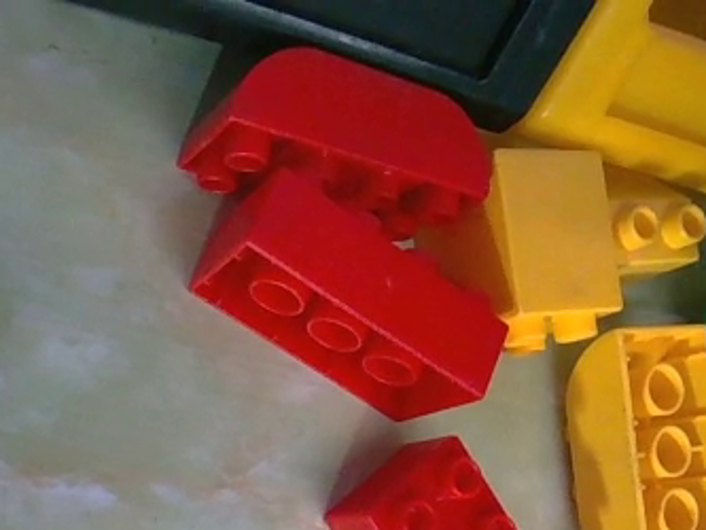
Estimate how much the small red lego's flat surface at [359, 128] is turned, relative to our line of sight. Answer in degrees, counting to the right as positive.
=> 33
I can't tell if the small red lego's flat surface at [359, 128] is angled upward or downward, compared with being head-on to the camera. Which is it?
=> Upward.
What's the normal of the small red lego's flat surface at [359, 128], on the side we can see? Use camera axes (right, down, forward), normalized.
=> [0.52, -0.22, -0.83]
